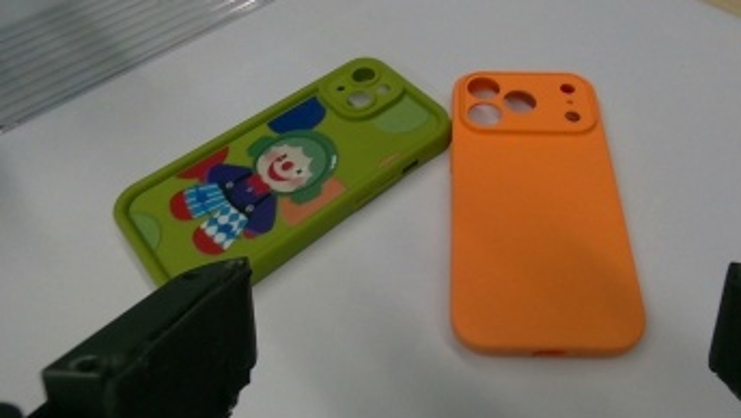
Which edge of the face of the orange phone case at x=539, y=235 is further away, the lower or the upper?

upper

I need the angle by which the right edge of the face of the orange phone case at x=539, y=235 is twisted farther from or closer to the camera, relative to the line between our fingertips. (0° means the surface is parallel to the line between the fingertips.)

2° closer

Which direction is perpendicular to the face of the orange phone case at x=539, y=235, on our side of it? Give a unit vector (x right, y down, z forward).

x=-0.14, y=-0.56, z=-0.81

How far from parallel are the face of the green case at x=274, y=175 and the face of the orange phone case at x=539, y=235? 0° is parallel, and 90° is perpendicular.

1°

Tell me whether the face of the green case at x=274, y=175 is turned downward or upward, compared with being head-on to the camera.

up

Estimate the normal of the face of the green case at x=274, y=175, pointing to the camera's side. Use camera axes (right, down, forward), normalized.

x=-0.14, y=-0.58, z=-0.80

